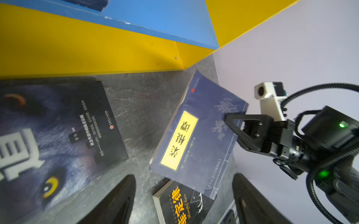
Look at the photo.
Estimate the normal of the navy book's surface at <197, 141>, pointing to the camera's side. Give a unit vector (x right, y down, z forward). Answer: (0.16, -0.12, -0.98)
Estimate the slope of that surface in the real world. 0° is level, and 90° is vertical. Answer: 37°
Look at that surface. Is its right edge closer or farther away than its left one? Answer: Farther away
